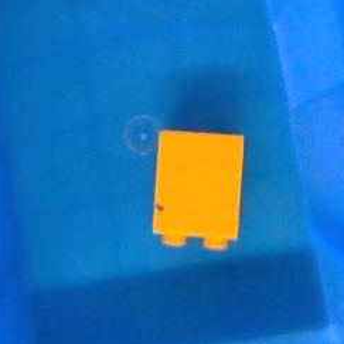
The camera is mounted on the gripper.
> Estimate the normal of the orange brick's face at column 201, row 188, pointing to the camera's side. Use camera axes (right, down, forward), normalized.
x=-0.07, y=0.05, z=-1.00
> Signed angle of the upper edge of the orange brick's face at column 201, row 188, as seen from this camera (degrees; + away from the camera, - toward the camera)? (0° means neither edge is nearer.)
-5
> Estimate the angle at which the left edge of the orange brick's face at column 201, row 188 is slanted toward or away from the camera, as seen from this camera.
1° away from the camera.
